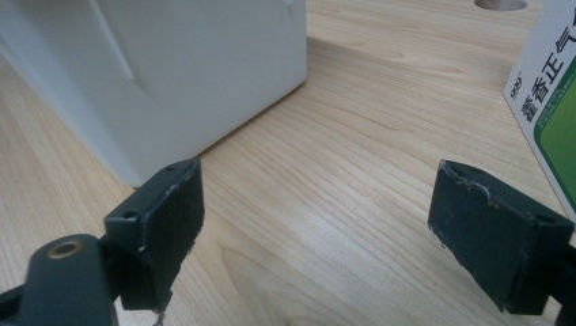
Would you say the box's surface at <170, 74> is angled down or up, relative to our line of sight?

Down

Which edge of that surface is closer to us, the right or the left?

Left

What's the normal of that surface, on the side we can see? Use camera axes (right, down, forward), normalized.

(0.72, 0.47, -0.51)

